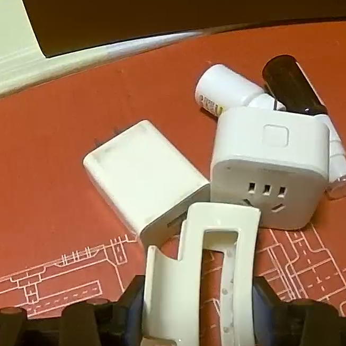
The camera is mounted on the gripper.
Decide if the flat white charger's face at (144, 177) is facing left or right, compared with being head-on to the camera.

left

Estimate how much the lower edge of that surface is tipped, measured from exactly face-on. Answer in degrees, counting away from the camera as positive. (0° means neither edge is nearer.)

-32

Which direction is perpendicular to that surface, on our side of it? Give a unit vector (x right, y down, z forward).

x=-0.11, y=-0.54, z=-0.84

